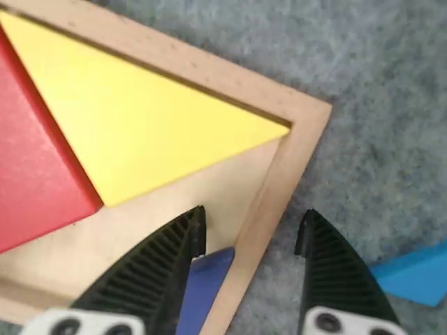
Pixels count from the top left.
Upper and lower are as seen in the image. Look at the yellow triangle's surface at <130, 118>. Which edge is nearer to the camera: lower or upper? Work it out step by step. Normal (right, down, forward): x=0.00, y=0.32, z=-0.95
Result: Upper
